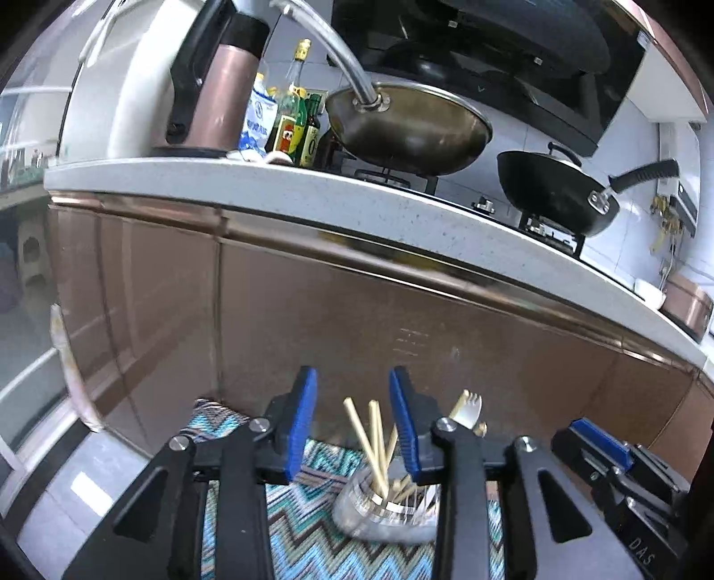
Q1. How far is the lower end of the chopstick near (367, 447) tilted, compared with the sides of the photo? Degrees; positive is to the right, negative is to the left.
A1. 23

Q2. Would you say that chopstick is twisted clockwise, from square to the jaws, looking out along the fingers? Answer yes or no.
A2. no

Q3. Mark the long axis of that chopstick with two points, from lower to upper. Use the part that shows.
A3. (388, 497) and (346, 397)

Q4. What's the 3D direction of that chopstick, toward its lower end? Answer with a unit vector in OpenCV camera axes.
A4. (0.32, 0.95, 0.06)

